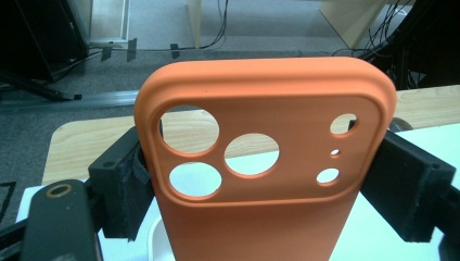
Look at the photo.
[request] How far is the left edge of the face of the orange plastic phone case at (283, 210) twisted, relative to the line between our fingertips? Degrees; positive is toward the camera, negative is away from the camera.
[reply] 2
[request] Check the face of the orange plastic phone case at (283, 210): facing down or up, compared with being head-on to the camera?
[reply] Down.
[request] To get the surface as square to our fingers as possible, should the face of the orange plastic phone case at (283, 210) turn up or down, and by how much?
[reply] Turn it up by 12°.
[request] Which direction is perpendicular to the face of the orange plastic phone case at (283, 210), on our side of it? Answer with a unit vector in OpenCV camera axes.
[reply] [0.04, 0.50, -0.87]
